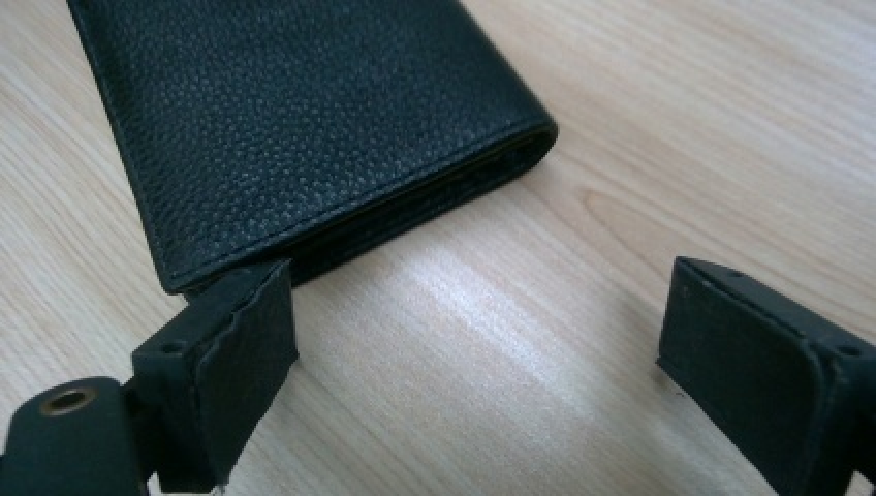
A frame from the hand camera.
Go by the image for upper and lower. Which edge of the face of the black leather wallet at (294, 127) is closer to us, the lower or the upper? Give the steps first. Normal (right, down, forward): (-0.02, -0.37, -0.93)
Result: The lower edge
